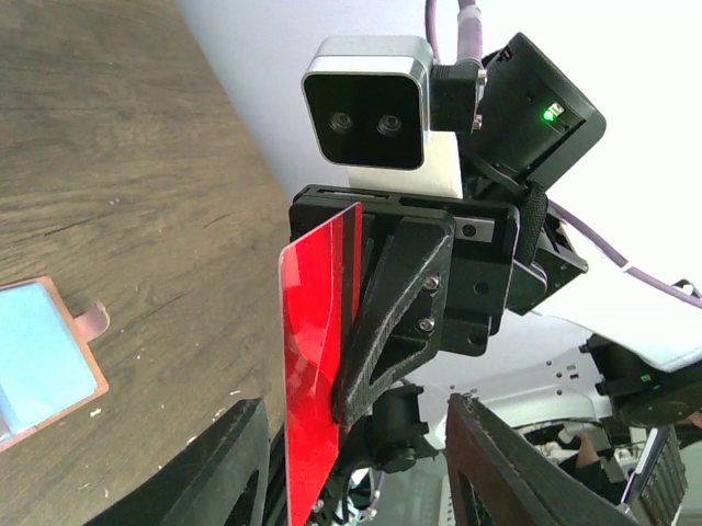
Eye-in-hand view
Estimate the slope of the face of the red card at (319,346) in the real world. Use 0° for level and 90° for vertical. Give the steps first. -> Normal (right, down, forward): x=0.93, y=0.16, z=-0.32
Up: x=0.84, y=-0.38, z=-0.39
Result: 32 degrees
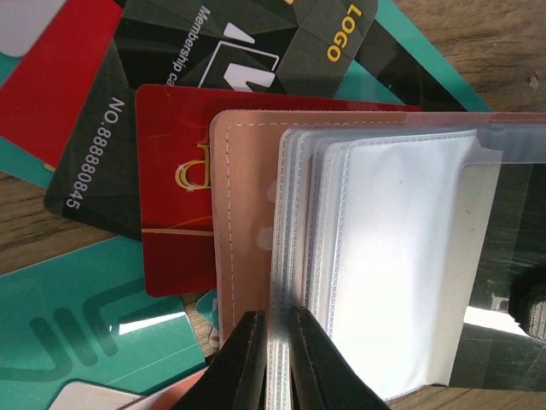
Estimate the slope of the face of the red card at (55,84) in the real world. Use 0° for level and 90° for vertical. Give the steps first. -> Normal (right, down, forward): x=0.37, y=0.30, z=-0.88
Up: x=0.38, y=0.30, z=-0.88
Result: 1 degree
